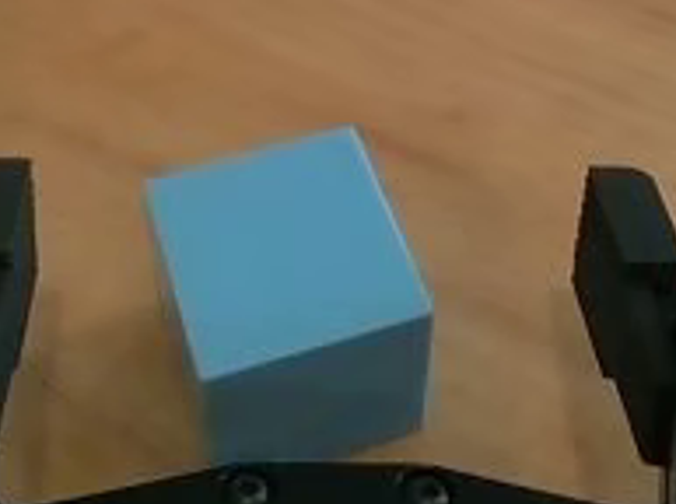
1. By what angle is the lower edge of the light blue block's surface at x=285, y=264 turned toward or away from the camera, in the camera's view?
31° toward
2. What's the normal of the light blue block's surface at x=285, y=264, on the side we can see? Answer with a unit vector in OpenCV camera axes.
x=0.00, y=-0.52, z=-0.85
